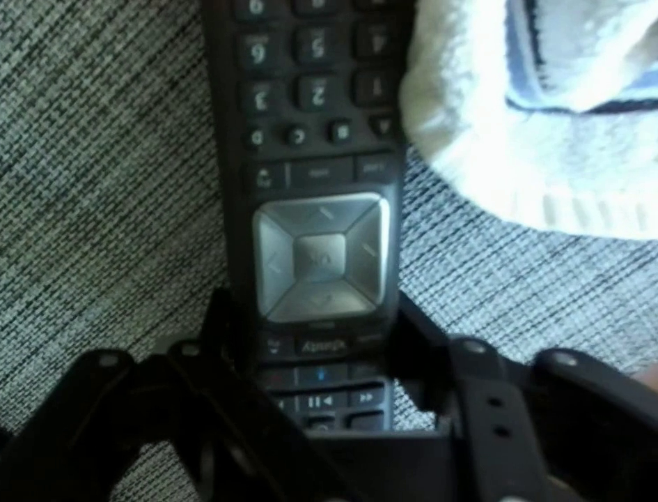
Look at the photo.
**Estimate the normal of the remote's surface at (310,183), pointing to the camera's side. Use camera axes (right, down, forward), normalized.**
x=0.21, y=0.40, z=-0.89

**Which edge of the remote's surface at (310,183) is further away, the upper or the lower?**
The lower edge

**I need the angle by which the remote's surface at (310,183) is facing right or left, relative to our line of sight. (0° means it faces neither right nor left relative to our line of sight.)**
11 deg right

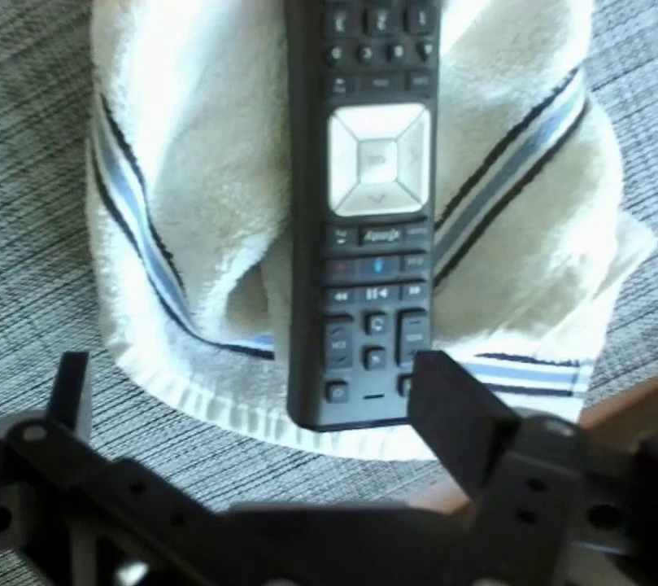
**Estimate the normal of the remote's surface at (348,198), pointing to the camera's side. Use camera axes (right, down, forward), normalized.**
x=0.31, y=0.20, z=-0.93

